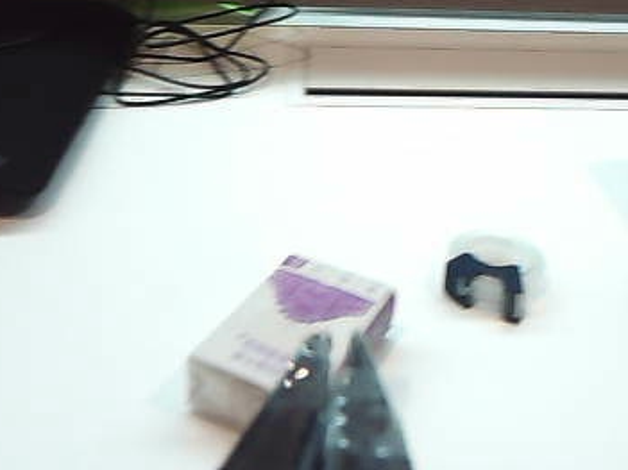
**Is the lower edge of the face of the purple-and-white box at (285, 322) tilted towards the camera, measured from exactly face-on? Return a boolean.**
True

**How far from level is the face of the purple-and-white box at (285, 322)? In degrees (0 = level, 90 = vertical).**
1 deg

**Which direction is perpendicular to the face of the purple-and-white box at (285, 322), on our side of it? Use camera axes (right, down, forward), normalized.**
x=0.01, y=-0.82, z=-0.58

